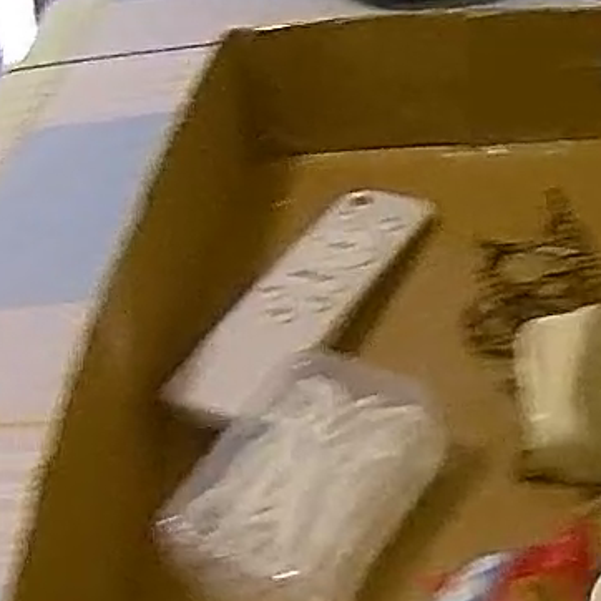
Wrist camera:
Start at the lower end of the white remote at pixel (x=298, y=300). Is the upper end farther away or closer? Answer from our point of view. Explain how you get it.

Ends: upper (x=415, y=185); lower (x=184, y=418)
Axis, lower to upper (right, down, forward): x=0.52, y=-0.51, z=0.69
Result: farther away

